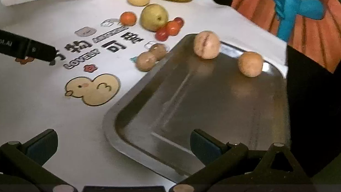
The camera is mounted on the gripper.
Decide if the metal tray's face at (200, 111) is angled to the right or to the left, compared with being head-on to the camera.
to the right

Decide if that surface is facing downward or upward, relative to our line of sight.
upward

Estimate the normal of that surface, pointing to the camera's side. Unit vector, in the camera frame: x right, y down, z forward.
x=0.21, y=-0.72, z=-0.66

